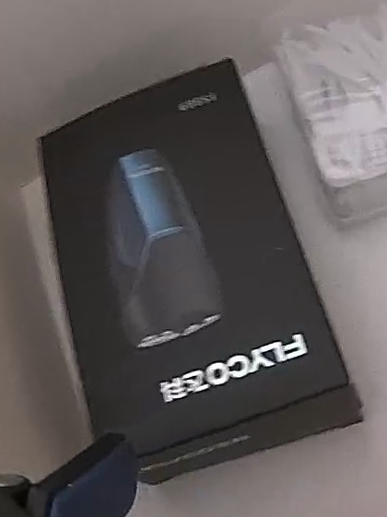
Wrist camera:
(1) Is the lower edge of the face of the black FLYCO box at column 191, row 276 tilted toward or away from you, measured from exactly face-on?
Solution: Toward.
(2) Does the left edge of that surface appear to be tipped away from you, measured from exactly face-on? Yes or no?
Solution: Yes.
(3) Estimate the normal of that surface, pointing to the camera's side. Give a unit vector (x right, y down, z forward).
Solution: [-0.28, -0.37, -0.88]
